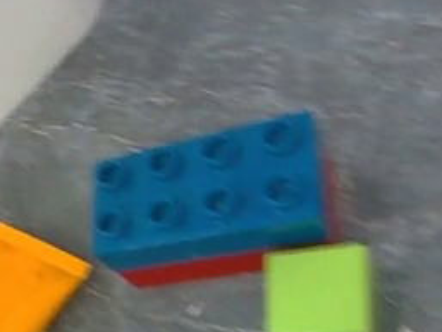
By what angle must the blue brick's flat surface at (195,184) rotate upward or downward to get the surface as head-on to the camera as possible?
Turn it 23° down
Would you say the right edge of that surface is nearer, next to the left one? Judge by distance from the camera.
Yes
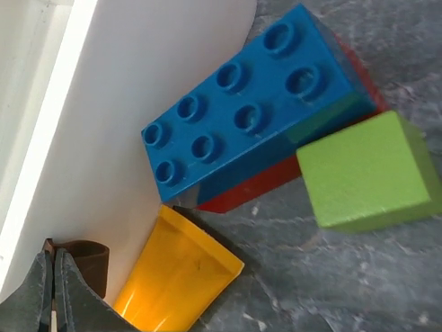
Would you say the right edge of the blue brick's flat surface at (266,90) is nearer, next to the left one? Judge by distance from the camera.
Yes
